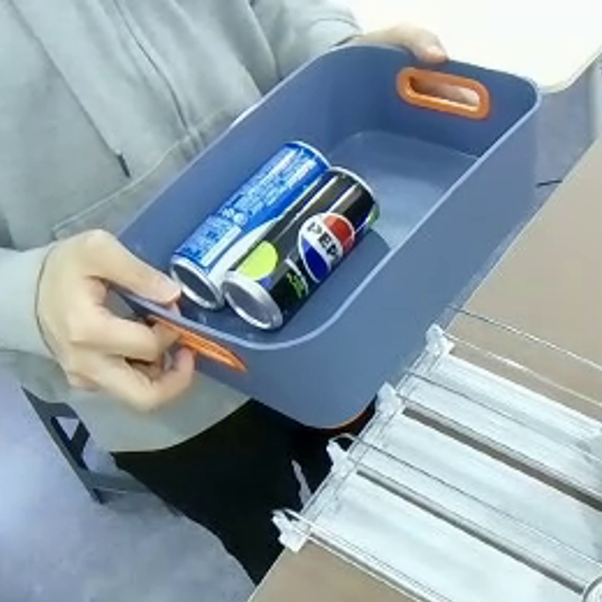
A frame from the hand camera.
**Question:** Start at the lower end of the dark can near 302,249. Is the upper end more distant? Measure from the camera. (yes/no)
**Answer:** yes

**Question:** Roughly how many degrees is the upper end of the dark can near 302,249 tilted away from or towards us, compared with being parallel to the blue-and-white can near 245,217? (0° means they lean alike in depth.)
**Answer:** 3 degrees away from us

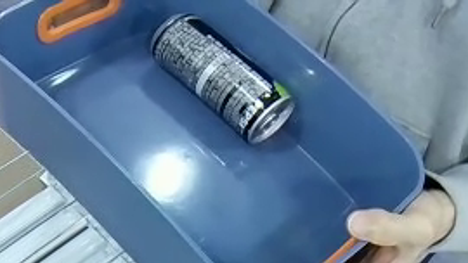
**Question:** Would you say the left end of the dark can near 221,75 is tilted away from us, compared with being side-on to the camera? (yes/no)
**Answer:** yes

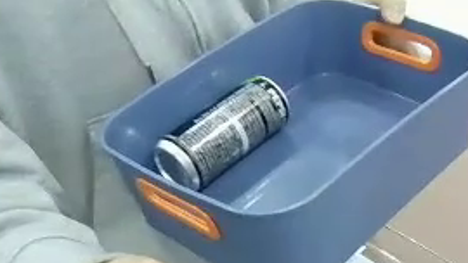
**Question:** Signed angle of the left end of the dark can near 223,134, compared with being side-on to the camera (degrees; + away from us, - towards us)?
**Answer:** -32

